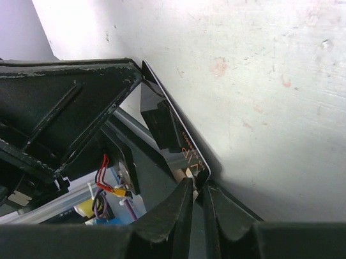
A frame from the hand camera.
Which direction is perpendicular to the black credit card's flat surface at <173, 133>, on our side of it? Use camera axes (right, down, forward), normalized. (-0.85, 0.35, -0.40)
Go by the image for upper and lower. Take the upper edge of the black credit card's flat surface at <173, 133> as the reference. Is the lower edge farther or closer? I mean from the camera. farther
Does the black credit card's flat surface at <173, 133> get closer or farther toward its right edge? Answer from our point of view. closer
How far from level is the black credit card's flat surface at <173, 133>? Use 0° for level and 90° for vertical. 1°
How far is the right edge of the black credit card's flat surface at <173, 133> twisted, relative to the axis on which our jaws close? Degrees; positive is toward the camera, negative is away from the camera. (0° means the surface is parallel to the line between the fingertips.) 53
